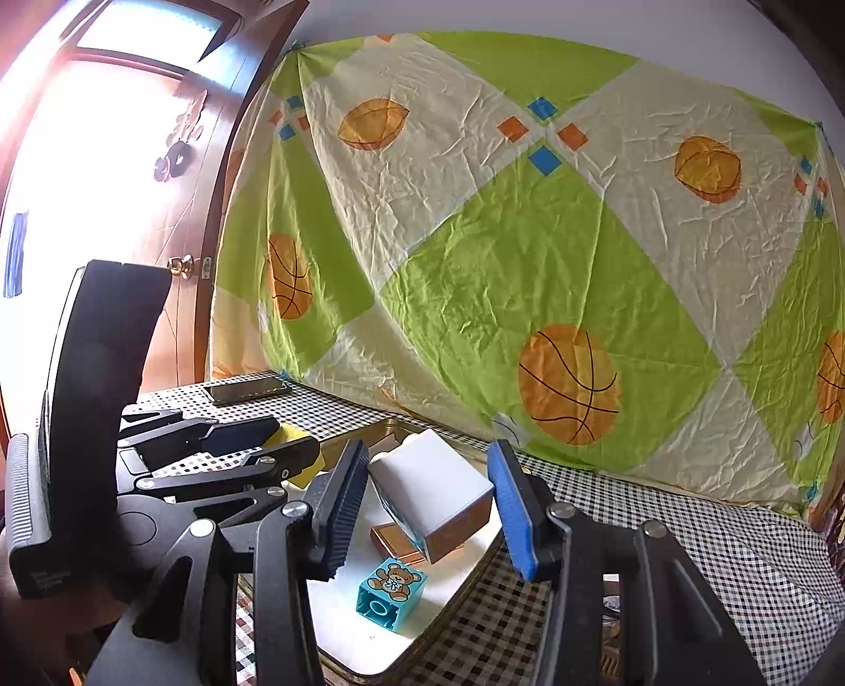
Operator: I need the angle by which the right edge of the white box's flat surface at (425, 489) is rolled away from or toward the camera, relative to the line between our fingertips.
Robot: 7° toward
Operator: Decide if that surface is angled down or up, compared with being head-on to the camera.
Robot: up
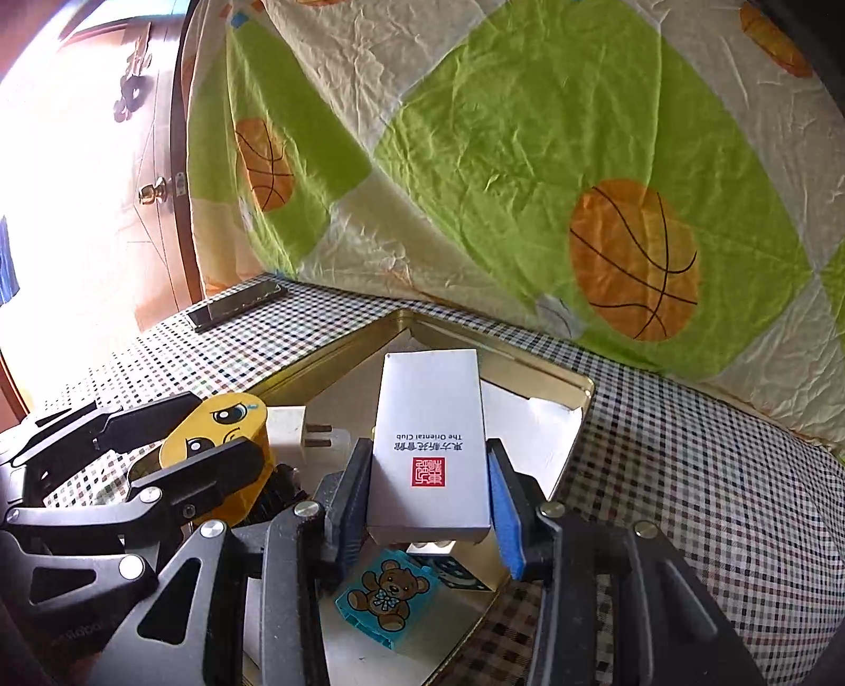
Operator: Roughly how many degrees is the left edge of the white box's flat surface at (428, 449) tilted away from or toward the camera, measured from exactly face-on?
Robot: 4° away
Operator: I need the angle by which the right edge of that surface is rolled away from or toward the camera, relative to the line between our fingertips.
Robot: 4° toward
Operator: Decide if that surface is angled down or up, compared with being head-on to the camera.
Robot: up
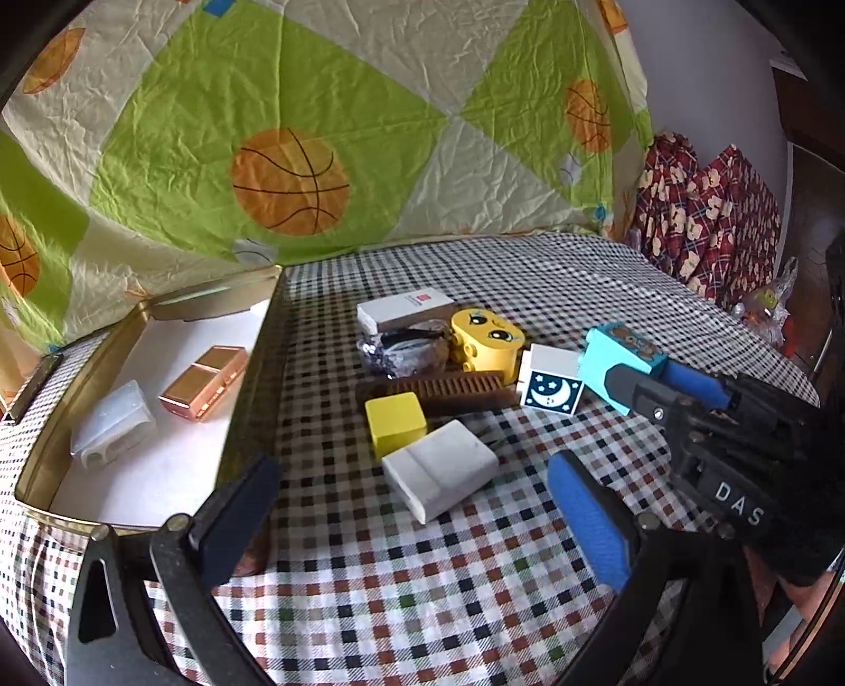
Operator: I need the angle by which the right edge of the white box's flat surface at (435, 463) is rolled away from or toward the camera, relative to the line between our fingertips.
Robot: 2° toward
